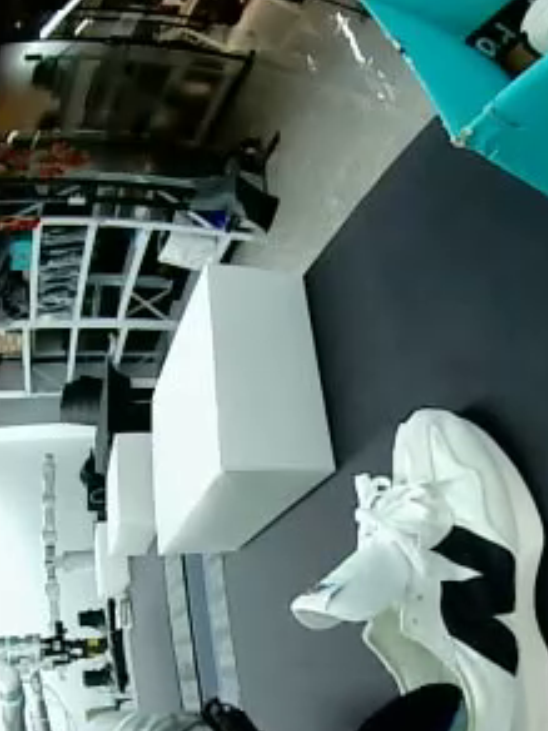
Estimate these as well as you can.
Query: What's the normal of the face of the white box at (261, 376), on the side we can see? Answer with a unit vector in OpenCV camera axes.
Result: [0.41, -0.53, -0.74]
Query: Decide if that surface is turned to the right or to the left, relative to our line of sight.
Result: Right
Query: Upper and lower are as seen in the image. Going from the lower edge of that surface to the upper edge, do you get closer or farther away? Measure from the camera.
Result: Farther away
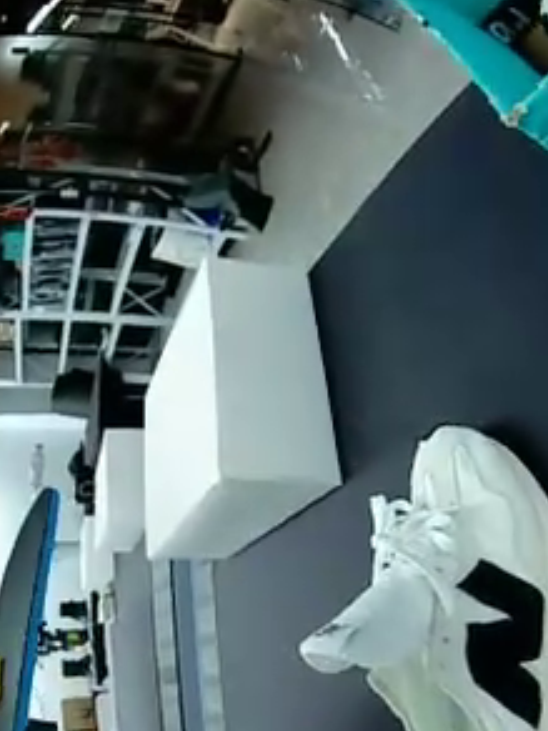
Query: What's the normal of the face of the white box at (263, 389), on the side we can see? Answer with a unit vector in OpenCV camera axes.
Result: [0.44, -0.52, -0.74]
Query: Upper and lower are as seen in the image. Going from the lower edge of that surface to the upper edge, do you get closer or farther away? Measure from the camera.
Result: Farther away
